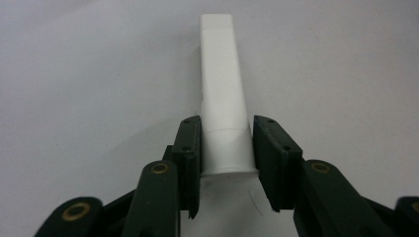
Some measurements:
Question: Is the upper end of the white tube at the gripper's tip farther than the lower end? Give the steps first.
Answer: Ends: upper 215,13; lower 230,174
Axis, lower to upper (right, down, forward): x=-0.05, y=-0.91, z=0.42
Result: yes

